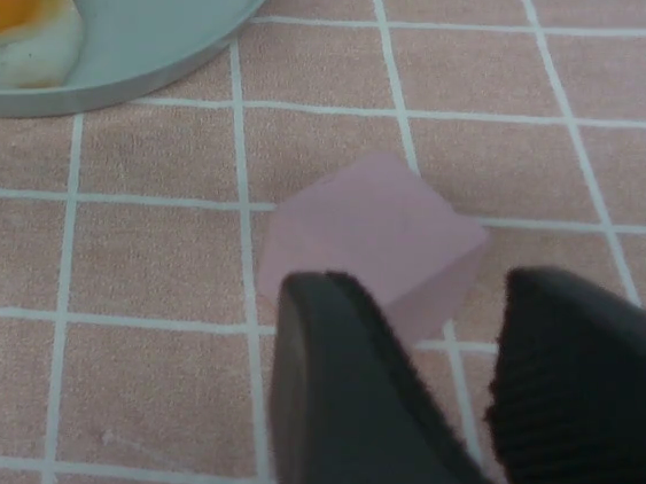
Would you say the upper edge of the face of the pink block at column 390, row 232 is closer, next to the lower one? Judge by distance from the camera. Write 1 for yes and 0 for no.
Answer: 0
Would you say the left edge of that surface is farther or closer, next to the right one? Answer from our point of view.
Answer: closer
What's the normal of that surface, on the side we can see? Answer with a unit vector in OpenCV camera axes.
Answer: (0.15, -0.62, -0.77)
